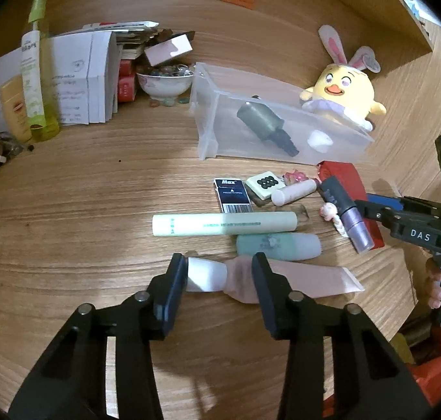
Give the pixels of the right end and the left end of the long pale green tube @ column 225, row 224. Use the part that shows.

column 299, row 222 and column 151, row 224

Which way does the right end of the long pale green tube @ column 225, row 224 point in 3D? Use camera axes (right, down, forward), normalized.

x=0.99, y=-0.01, z=0.15

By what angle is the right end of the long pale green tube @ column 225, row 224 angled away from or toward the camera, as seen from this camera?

away by 12 degrees

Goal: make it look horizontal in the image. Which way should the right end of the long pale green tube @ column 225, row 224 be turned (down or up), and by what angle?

turn it down by 1 degree

